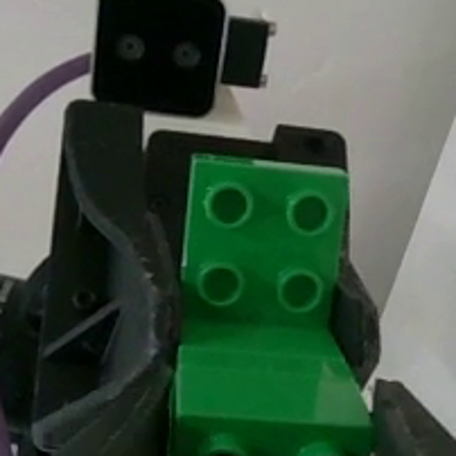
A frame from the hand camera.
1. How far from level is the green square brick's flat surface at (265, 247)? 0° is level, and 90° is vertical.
84°
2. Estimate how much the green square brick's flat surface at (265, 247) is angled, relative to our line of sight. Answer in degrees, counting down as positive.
5
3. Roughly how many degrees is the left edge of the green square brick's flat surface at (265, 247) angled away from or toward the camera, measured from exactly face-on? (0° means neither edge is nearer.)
3° toward
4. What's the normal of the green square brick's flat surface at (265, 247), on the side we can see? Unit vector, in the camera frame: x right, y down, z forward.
[0.01, 0.07, -1.00]
